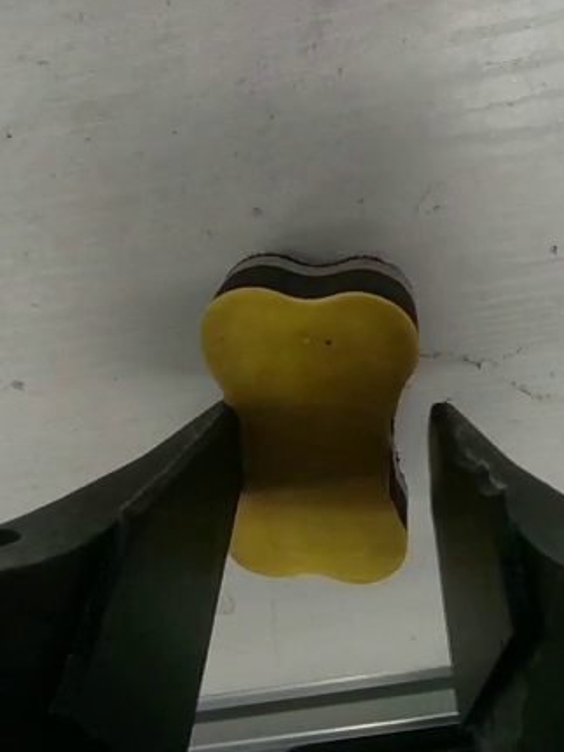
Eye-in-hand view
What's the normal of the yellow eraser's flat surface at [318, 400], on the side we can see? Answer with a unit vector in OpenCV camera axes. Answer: x=-0.14, y=0.55, z=-0.83
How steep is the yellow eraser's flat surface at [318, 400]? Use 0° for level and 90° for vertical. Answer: 9°.
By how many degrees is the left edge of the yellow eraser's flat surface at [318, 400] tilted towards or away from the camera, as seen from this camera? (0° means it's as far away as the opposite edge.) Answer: Away by 7°.
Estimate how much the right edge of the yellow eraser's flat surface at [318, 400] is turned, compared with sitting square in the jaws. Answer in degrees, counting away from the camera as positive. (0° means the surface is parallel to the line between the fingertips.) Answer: -2
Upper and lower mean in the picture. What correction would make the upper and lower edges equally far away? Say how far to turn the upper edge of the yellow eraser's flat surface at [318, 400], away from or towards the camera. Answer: Turn it away from the camera by 35°.
